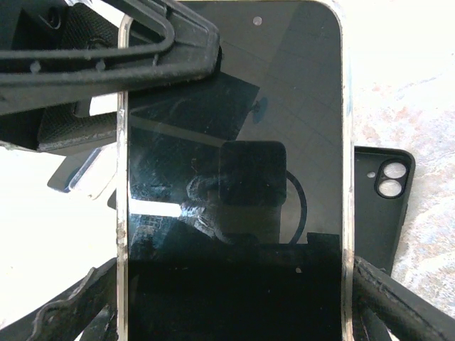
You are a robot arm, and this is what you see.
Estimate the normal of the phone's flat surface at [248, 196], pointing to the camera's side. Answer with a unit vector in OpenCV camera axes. [-0.05, -0.05, -1.00]
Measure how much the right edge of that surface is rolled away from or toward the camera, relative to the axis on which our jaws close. toward by 1°
